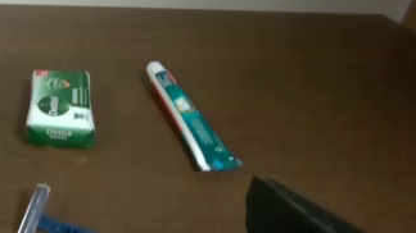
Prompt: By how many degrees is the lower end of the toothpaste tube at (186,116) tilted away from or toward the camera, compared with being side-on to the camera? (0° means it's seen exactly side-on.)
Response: 39 degrees toward.

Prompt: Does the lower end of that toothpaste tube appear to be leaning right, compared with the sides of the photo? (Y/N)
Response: Y

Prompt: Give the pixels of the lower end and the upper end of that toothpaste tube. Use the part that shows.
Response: (224,175) and (151,62)

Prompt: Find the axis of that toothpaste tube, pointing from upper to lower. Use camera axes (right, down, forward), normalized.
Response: [0.43, 0.67, -0.60]

